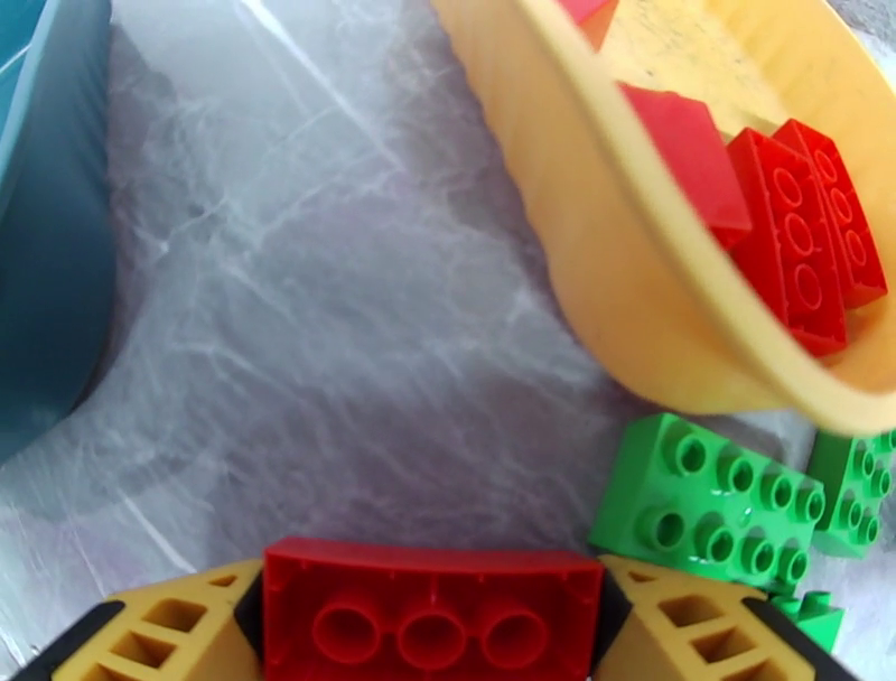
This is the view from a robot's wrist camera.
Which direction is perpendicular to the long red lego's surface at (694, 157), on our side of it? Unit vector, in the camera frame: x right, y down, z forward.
x=0.04, y=-0.24, z=-0.97
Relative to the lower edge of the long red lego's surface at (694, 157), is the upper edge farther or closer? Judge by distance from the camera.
Farther.
